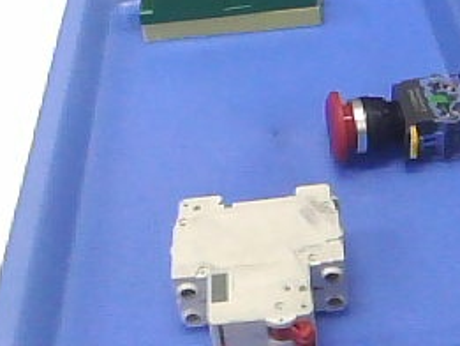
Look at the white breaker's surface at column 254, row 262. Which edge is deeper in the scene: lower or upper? the upper edge
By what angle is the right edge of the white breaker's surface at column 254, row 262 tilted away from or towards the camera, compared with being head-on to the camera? 6° towards the camera
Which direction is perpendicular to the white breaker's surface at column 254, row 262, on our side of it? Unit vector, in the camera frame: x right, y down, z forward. [-0.10, -0.66, -0.75]
